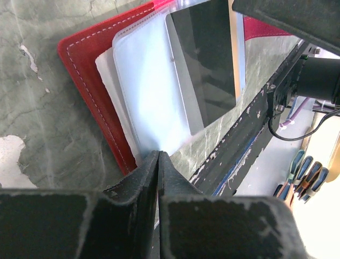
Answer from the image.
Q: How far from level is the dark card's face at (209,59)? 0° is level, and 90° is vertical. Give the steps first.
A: Normal (right, down, forward): x=0.68, y=0.34, z=-0.65
Up: x=0.73, y=0.28, z=-0.62
Result: 5 degrees
